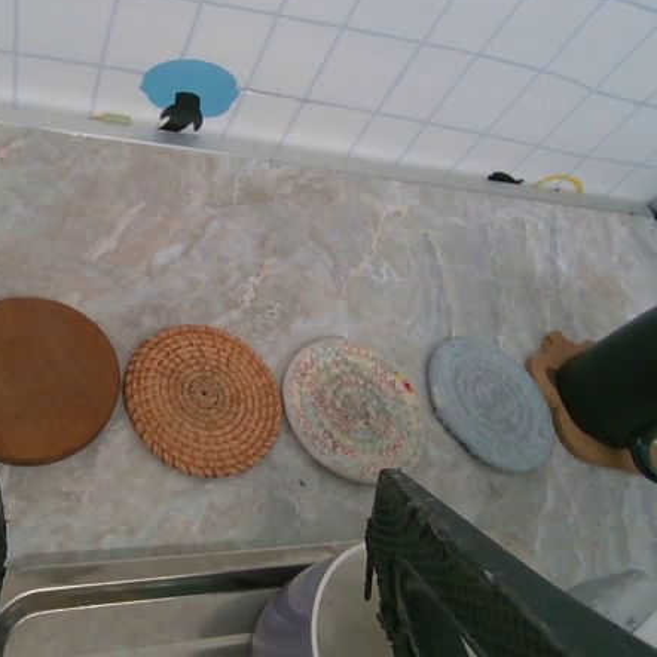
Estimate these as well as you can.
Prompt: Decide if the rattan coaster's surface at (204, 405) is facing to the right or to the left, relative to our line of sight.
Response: to the right

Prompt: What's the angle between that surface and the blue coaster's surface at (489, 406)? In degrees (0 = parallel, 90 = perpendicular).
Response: 0 deg

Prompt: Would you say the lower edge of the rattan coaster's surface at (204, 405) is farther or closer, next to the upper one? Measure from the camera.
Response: closer

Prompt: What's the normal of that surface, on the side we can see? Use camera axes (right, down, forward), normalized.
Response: (0.46, -0.52, -0.72)

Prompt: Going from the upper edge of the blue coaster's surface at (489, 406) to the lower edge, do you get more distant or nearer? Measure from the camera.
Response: nearer

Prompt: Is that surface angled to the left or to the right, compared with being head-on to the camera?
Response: to the right

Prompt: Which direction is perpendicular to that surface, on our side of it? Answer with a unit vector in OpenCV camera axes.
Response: (0.46, -0.52, -0.72)

